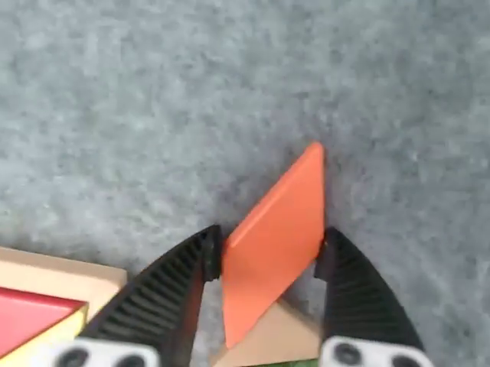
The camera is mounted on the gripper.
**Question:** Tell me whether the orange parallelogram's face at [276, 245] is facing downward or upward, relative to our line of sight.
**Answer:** Downward

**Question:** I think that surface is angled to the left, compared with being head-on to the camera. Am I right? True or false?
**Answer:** False

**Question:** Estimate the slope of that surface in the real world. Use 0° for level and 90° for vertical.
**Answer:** 7°

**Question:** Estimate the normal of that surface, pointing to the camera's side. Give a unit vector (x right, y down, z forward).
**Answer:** [0.09, 0.28, -0.96]

